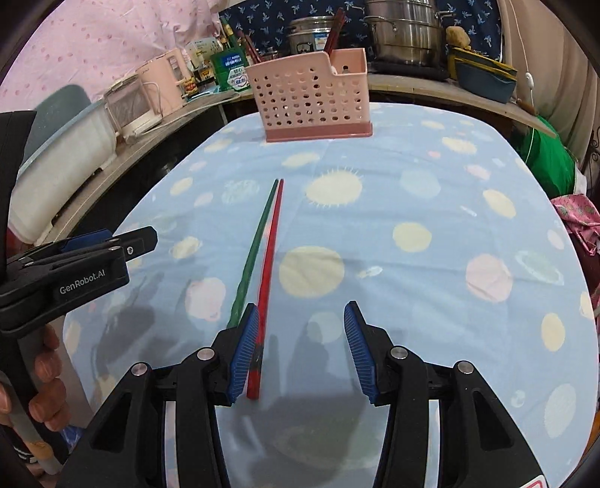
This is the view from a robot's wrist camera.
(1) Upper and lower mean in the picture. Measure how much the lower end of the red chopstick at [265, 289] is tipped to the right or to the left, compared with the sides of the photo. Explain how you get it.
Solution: Ends: lower [254, 399]; upper [281, 179]
Result: Left by 7 deg
